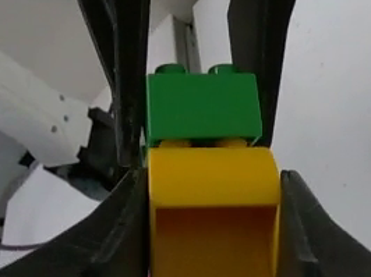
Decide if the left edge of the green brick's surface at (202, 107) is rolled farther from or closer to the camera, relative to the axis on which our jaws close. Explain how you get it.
Normal (right, down, forward): x=0.17, y=-0.28, z=-0.94
Line between the fingertips: x=0.99, y=0.01, z=-0.11
Result: closer
